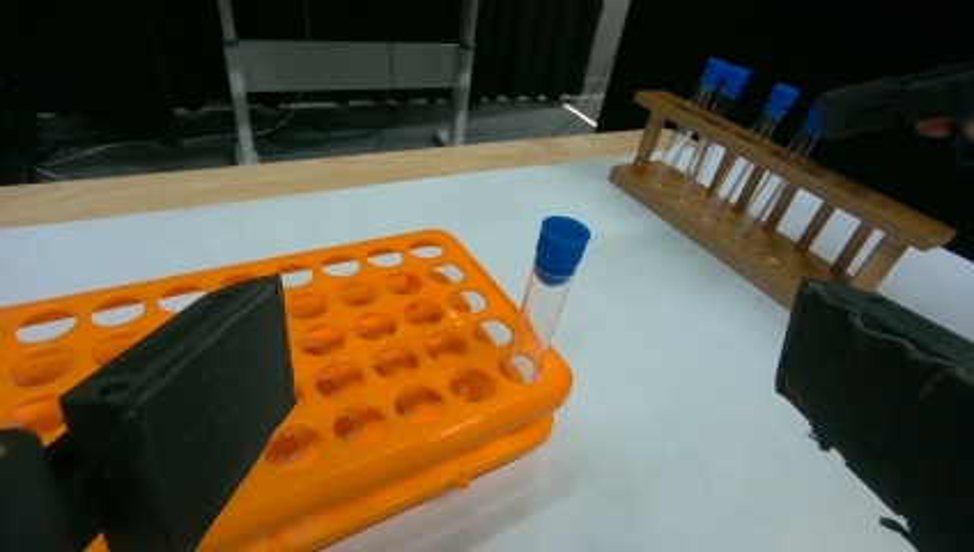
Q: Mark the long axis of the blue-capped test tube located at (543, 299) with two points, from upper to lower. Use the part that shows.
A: (569, 217) and (518, 381)
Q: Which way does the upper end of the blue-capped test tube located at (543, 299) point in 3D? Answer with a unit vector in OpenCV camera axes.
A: x=0.15, y=-0.76, z=-0.64
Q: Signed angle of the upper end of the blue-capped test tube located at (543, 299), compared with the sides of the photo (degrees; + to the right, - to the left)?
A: 17
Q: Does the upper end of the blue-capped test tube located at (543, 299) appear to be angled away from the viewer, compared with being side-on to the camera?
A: No
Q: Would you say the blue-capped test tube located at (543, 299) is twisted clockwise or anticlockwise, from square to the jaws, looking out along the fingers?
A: Clockwise
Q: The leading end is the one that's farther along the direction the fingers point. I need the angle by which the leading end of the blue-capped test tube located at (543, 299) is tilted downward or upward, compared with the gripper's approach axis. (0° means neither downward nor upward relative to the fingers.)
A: 68 deg downward
